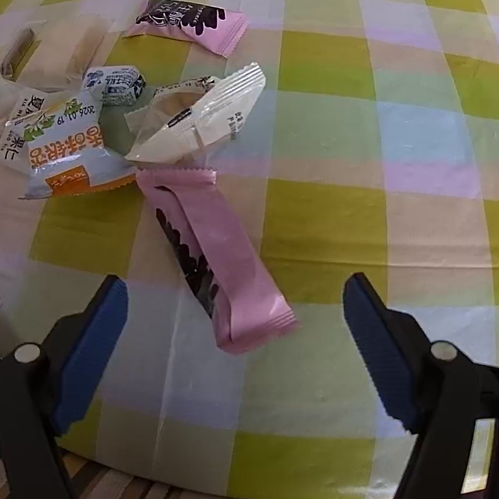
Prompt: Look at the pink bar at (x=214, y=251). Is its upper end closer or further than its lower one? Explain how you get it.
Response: Ends: upper (x=165, y=156); lower (x=265, y=345)
Axis, lower to upper (right, down, forward): (-0.48, -0.83, 0.30)
Result: Further.

